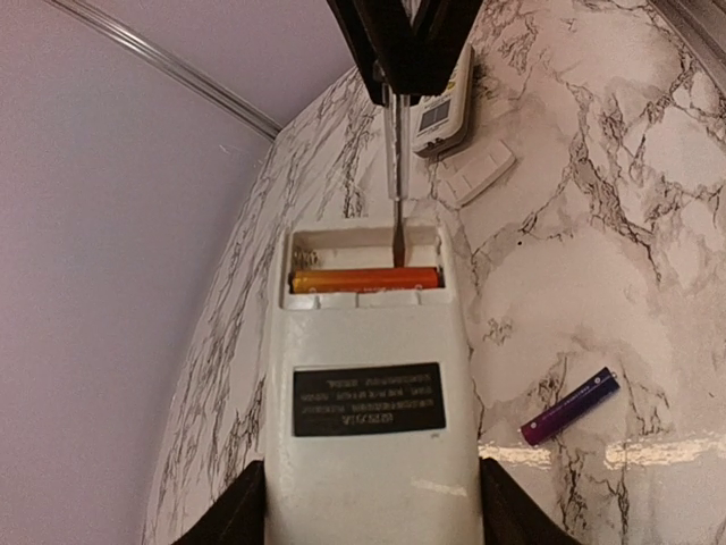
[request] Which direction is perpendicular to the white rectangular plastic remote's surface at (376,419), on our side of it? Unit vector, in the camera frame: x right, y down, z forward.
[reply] x=-0.05, y=-0.51, z=-0.86
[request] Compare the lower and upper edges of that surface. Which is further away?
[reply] The upper edge.
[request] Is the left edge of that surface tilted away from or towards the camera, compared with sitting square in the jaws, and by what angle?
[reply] Away from the camera by 1°.
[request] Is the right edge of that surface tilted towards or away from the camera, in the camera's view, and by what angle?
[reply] Towards the camera by 1°.
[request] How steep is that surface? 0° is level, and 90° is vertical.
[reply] 44°.
